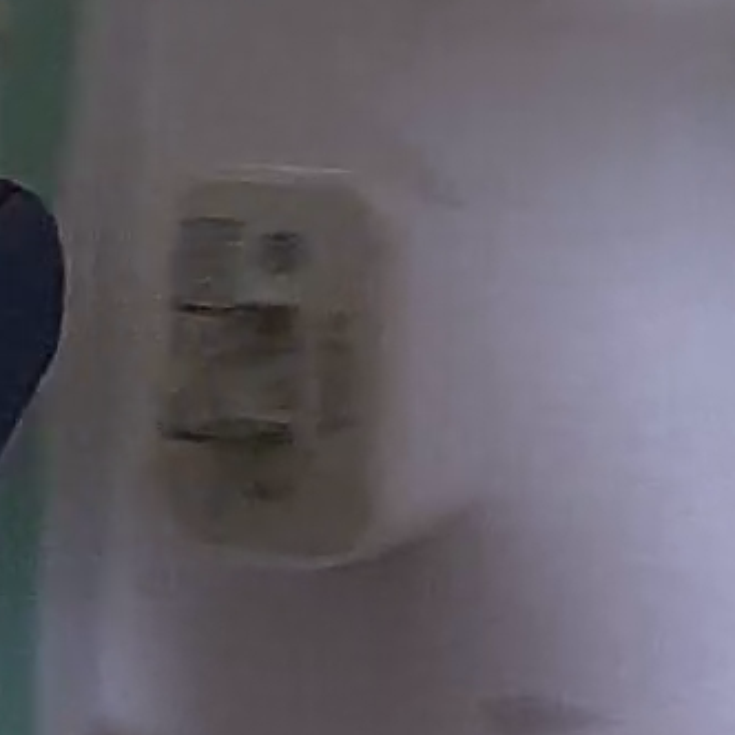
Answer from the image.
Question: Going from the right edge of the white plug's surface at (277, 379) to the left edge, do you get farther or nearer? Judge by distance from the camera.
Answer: Farther.

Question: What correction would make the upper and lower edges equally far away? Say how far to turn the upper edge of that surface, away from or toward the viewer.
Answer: Turn it away from the viewer by 3°.

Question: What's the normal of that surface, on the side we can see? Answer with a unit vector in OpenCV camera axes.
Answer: x=-0.32, y=0.05, z=-0.95

